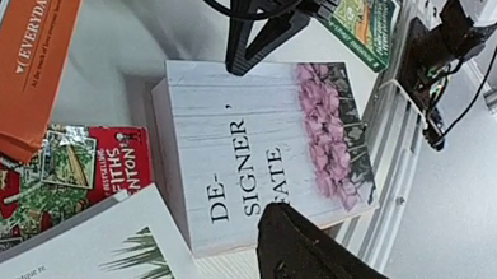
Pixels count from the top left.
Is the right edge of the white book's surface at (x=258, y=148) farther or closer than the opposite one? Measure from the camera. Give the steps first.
Normal (right, down, forward): (0.61, -0.27, -0.74)
Result: farther
